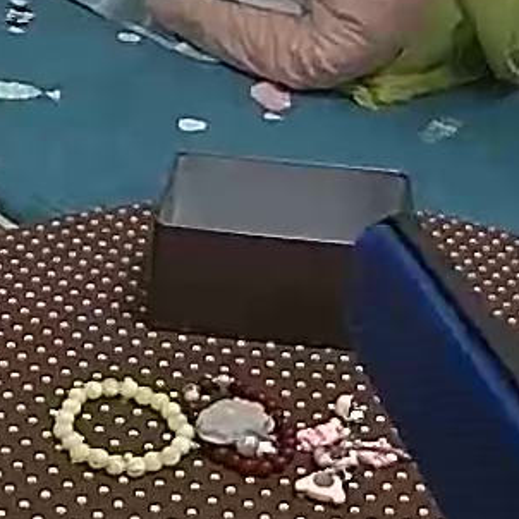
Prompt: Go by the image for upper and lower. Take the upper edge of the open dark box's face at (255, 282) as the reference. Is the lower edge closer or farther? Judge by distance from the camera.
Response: Farther.

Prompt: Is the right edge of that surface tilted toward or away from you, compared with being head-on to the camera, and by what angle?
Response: 4° toward.

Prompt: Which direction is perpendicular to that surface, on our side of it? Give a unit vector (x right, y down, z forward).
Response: (-0.06, 0.50, -0.86)

